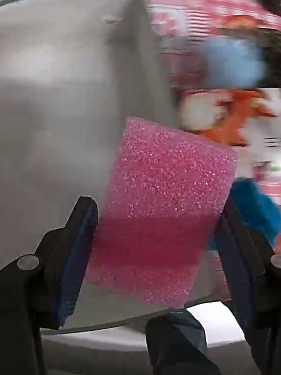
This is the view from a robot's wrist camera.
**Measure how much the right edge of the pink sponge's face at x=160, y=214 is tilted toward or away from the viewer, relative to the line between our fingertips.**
6° toward the viewer

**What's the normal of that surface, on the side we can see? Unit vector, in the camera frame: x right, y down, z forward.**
x=-0.14, y=0.03, z=-0.99

